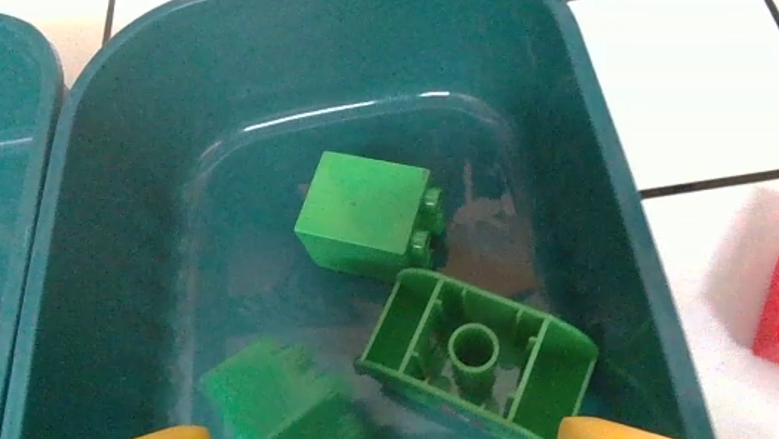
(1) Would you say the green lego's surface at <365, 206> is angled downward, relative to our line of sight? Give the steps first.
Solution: Normal (right, down, forward): (-0.14, -0.41, -0.90)
Result: No.
